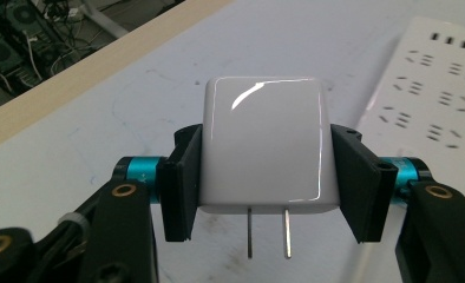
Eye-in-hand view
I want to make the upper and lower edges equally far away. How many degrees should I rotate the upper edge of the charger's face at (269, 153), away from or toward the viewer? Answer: Turn it 18° toward the viewer.
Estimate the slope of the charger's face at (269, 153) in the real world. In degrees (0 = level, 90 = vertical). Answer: 11°.
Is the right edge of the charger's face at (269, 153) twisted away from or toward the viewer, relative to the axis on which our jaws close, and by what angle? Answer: 2° toward.
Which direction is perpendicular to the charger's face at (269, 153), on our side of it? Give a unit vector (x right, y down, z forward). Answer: x=-0.06, y=-0.35, z=-0.93
